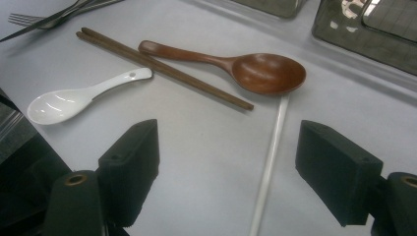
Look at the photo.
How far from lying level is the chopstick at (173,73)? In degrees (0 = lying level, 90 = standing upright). 0°.
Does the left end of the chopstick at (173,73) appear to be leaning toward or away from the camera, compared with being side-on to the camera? Away from the camera.
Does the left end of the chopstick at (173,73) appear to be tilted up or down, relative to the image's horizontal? Up.
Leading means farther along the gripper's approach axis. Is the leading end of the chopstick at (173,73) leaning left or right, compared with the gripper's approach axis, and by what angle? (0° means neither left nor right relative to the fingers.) 60° left.
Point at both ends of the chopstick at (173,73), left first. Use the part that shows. (78,29) and (252,109)
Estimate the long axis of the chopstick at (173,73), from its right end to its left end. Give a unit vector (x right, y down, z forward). [-0.83, -0.43, 0.36]
